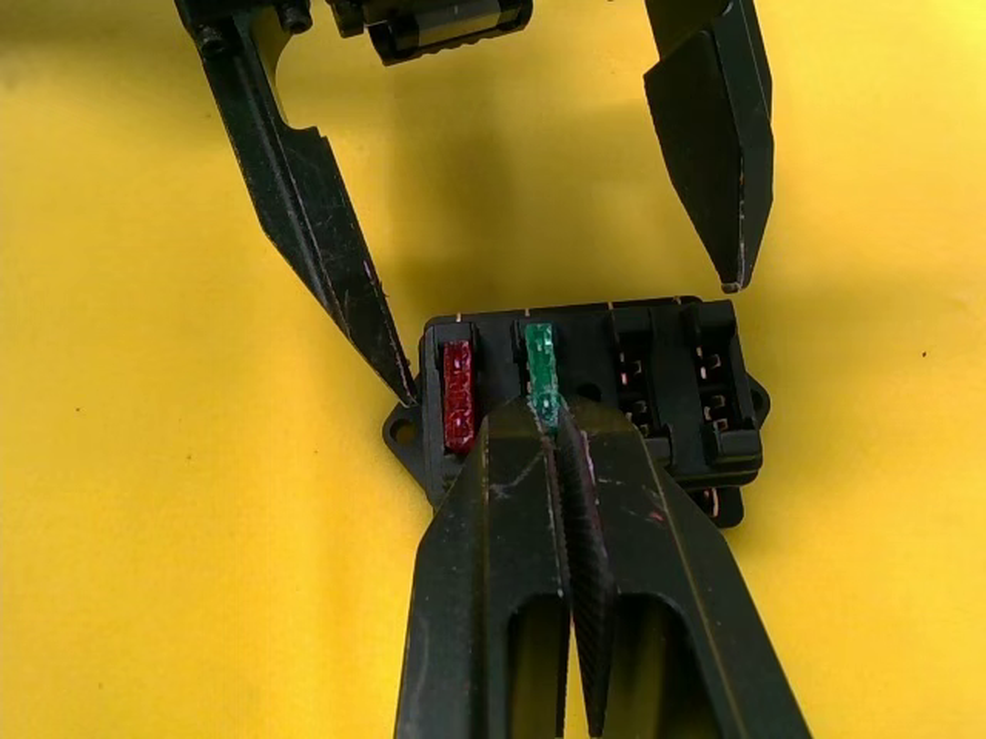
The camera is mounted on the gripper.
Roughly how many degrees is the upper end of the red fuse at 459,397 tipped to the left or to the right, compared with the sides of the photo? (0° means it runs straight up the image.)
Left by 1 degree.

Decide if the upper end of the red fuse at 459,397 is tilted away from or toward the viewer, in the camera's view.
Away.

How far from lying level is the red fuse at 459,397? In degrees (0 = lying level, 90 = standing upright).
4 degrees.

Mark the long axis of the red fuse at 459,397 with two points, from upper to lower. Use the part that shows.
458,342 and 459,453

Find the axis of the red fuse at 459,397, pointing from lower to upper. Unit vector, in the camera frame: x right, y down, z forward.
(-0.02, -0.97, 0.26)

